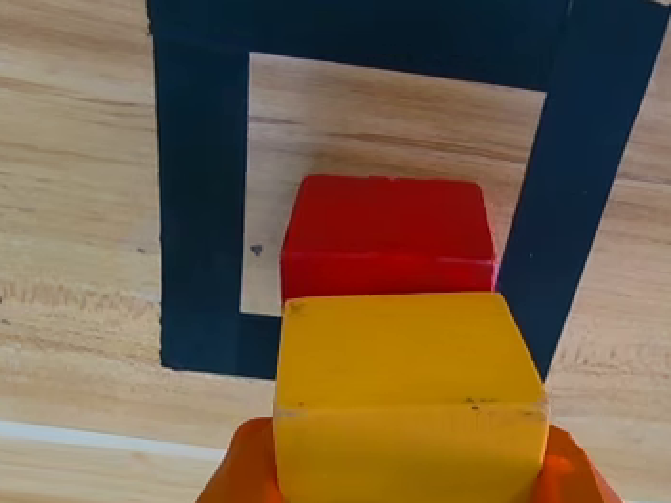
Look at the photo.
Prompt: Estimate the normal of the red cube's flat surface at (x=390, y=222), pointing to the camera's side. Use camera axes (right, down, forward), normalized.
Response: x=0.02, y=-0.91, z=-0.42

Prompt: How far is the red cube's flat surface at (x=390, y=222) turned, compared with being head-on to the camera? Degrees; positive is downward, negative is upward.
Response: -67

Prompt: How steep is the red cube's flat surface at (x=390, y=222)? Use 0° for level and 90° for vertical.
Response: 89 degrees

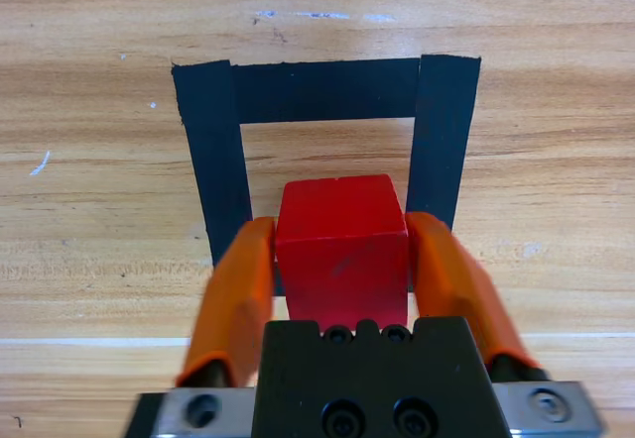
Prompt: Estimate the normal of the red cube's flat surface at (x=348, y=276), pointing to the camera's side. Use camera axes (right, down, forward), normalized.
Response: x=0.02, y=0.52, z=-0.85

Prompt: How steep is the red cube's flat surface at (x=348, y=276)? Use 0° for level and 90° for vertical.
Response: 2 degrees

